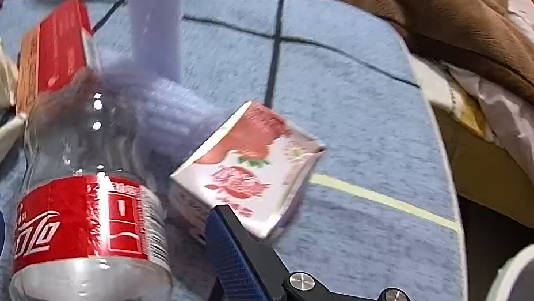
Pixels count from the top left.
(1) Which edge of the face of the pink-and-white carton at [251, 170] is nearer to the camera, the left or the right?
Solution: Left
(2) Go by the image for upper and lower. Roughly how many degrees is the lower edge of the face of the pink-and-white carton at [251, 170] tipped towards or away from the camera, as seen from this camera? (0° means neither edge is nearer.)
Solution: 40 degrees towards
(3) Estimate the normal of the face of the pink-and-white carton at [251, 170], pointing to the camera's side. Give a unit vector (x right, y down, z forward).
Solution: x=0.27, y=-0.66, z=-0.70
